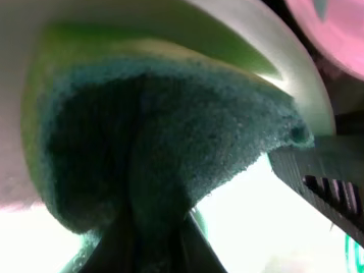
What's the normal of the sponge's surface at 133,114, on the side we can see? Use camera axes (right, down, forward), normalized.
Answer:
(0.14, 0.43, -0.89)
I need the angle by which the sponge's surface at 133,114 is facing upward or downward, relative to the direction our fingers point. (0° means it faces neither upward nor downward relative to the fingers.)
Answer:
6° upward
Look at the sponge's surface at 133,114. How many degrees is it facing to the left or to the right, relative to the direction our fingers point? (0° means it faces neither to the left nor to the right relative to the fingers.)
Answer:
3° to the right
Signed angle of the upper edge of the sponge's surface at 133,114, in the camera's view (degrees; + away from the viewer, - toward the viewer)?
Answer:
-22
